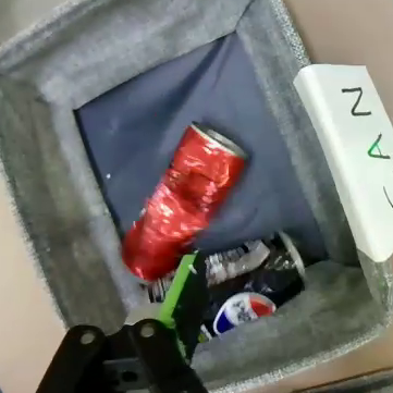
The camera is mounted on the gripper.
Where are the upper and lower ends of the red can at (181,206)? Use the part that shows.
(228,138) and (137,276)
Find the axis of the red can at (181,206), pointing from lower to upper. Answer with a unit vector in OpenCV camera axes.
[0.53, -0.77, -0.36]
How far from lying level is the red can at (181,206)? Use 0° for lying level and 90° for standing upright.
6°.
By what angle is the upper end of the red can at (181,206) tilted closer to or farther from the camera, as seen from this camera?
25° closer to the camera.
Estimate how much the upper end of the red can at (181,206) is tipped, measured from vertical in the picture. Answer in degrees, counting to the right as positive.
33
